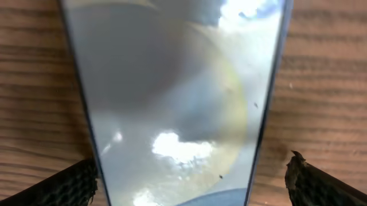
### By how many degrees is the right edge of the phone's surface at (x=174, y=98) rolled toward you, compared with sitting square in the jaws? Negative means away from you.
-3

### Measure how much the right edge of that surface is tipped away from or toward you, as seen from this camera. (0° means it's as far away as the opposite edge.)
0 degrees.

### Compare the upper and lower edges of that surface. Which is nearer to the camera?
Upper.

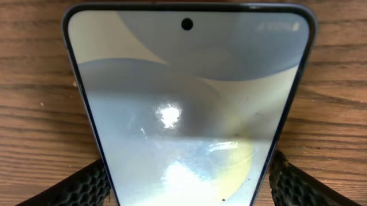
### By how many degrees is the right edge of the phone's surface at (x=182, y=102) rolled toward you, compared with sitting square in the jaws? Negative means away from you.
1

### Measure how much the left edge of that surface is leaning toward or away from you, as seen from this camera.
1 degree away.

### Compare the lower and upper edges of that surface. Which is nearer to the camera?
Upper.

